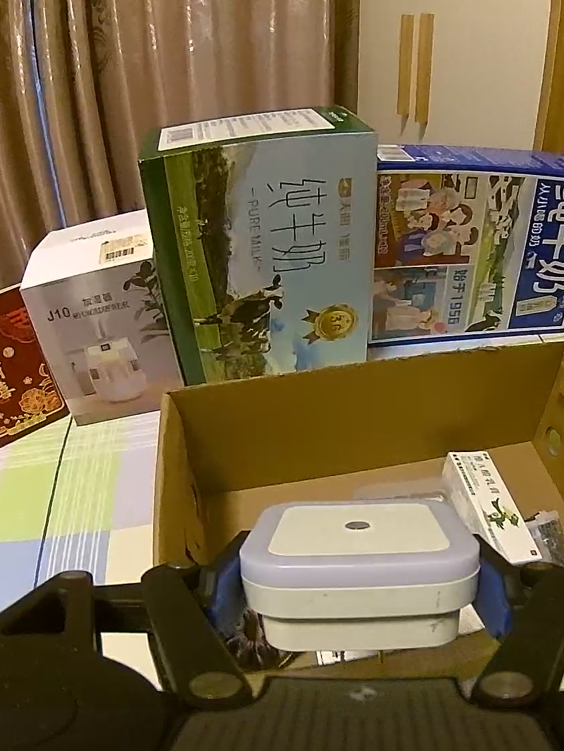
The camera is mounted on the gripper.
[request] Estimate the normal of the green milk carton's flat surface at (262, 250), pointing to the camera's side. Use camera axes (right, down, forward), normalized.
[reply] [0.20, 0.64, -0.74]
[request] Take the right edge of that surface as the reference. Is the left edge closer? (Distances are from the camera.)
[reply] yes
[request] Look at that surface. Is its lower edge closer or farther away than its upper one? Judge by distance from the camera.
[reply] farther away
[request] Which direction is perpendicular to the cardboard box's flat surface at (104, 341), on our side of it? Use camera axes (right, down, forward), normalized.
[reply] [0.19, 0.63, -0.76]
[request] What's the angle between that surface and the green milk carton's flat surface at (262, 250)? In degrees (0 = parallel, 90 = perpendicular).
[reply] 1 deg
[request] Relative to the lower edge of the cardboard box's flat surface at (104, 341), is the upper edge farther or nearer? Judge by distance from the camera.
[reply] nearer
